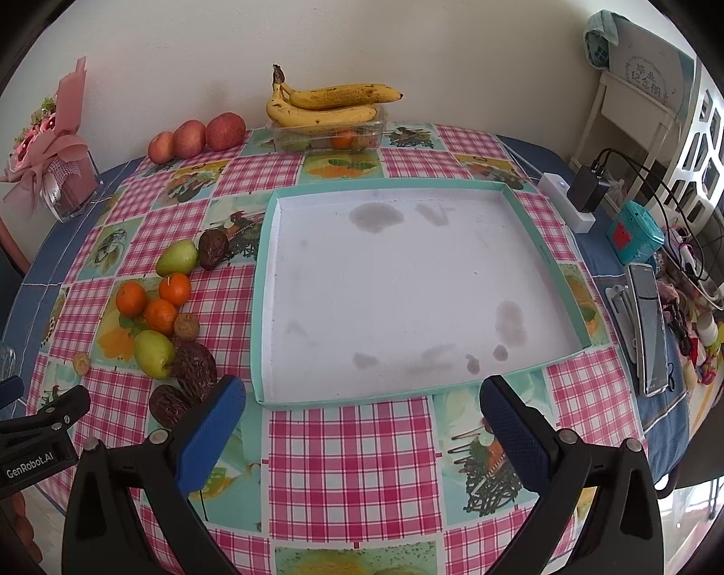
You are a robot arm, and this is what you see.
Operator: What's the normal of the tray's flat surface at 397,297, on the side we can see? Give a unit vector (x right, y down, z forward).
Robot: (0.02, -0.55, -0.84)
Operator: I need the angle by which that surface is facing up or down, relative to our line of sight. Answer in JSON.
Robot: {"direction": "up", "degrees": 31}
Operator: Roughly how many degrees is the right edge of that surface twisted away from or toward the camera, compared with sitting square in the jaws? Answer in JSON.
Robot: {"direction": "none", "degrees": 0}
